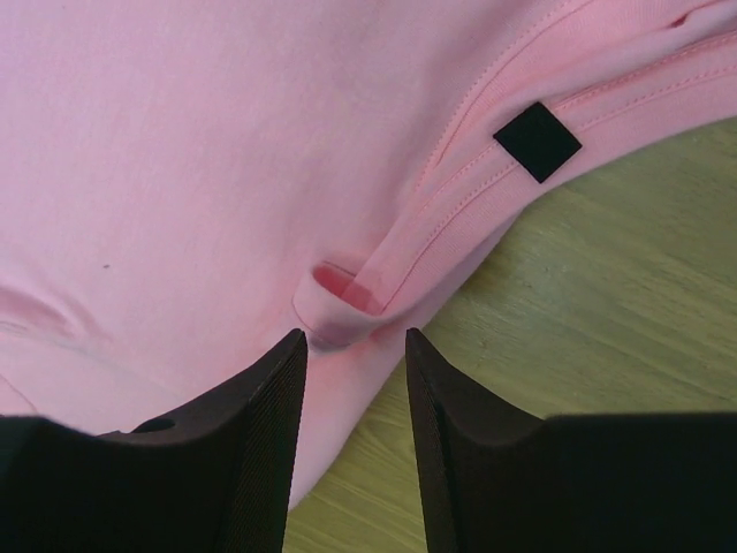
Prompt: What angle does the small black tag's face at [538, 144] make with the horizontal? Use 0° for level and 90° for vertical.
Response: 3 deg.

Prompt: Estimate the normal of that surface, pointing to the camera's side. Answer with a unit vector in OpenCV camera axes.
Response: [-0.22, 0.37, -0.91]

